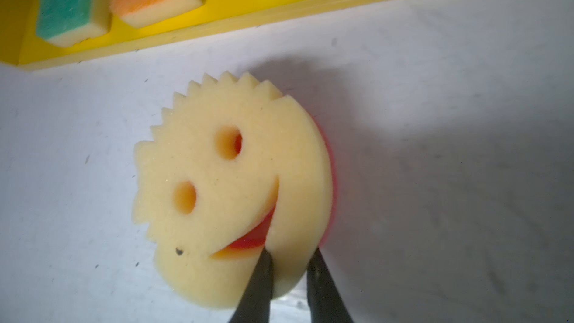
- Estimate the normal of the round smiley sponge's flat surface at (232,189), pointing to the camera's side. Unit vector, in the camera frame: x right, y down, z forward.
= x=-0.35, y=-0.01, z=-0.94
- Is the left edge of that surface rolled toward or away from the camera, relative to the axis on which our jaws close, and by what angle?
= 20 degrees away
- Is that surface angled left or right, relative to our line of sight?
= Left
